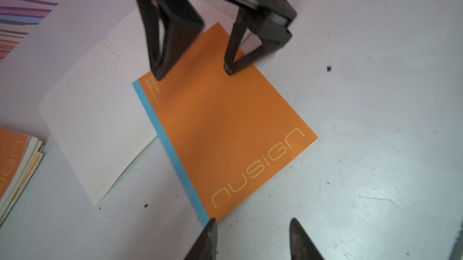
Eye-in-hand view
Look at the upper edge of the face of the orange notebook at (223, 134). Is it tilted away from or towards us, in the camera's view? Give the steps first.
Normal (right, down, forward): (-0.25, -0.29, -0.92)
Result: Away from us
